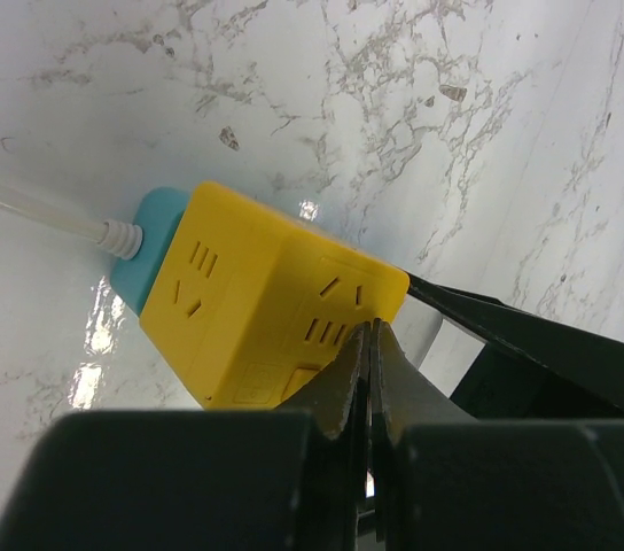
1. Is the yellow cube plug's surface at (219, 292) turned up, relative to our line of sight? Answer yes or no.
yes
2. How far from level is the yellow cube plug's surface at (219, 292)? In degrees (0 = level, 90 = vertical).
85°
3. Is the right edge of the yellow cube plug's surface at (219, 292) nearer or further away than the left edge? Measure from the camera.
nearer
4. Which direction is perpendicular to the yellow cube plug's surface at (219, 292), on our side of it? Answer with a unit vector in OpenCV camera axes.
x=-0.67, y=-0.23, z=-0.71
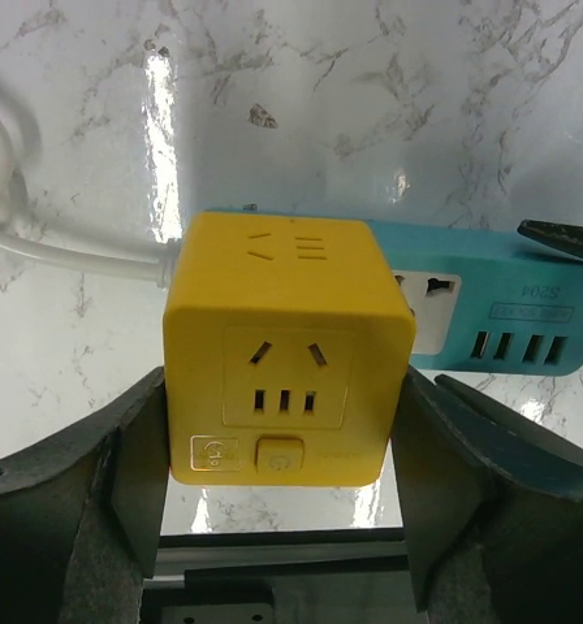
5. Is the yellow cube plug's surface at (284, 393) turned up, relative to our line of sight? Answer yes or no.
no
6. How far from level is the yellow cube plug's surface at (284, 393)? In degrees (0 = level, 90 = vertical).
1°
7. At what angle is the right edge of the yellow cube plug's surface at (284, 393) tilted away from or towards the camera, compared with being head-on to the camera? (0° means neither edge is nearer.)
4° away
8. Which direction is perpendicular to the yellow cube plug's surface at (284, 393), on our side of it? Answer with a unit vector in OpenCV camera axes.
x=0.07, y=0.48, z=-0.88
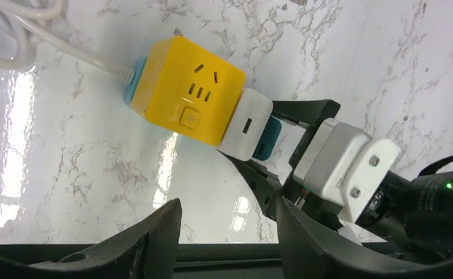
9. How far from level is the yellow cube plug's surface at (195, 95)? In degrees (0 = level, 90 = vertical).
4°
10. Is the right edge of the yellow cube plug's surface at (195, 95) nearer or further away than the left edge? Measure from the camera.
further away
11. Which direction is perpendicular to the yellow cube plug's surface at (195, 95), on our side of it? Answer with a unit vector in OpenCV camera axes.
x=0.48, y=0.21, z=-0.85
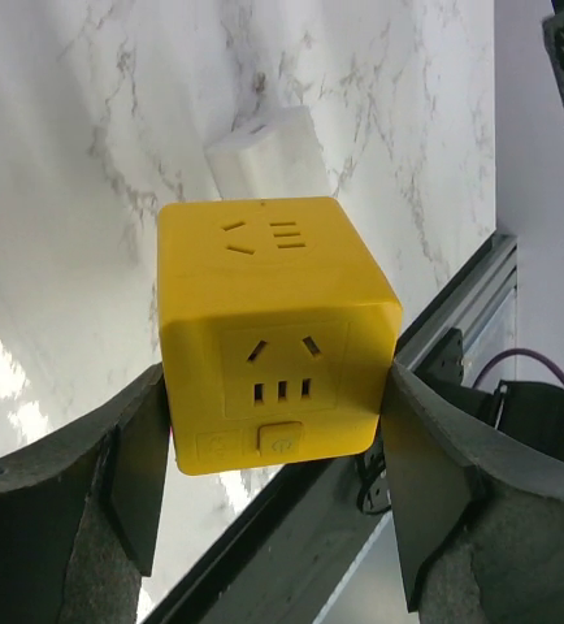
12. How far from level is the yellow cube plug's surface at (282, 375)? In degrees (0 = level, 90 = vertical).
43°
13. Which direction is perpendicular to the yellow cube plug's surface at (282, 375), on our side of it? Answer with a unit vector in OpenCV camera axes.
x=0.18, y=0.55, z=-0.82
